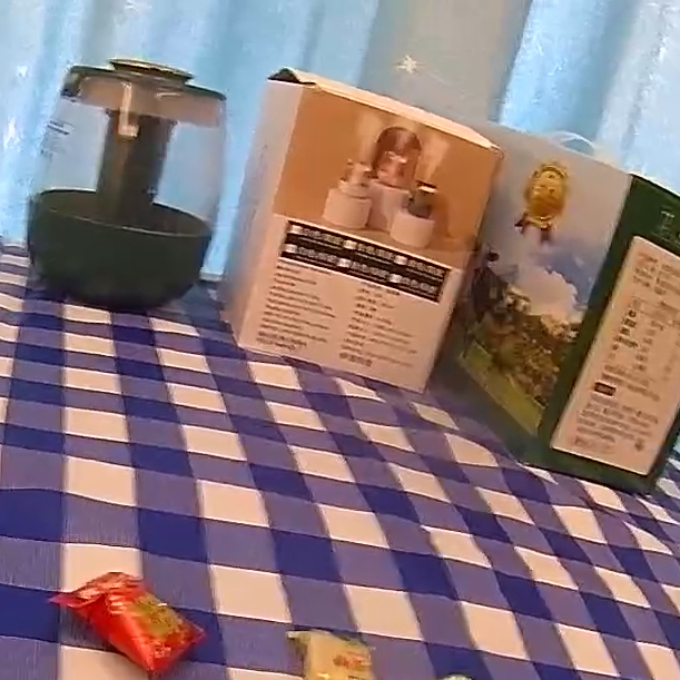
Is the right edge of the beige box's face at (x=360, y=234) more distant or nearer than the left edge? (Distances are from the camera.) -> More distant.
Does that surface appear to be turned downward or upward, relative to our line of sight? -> Down.
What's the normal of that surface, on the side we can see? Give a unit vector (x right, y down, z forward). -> x=0.20, y=0.31, z=-0.93
